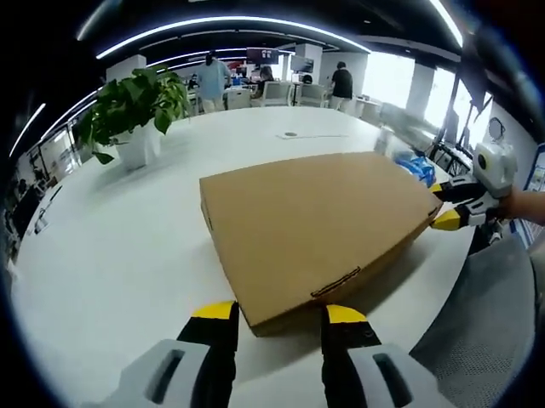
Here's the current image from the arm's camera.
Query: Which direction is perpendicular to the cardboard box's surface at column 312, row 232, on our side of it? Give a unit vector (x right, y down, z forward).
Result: x=0.02, y=-0.75, z=-0.66
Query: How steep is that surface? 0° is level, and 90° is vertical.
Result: 1°
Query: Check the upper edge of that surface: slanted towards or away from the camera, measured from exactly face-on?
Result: away
